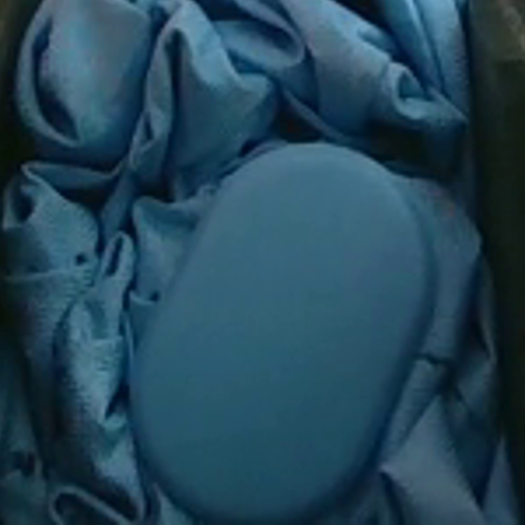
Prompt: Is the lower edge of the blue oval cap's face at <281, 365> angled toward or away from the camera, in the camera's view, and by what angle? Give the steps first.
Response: Normal (right, down, forward): x=-0.11, y=0.01, z=-0.99
Result: Away from the camera by 4 degrees.

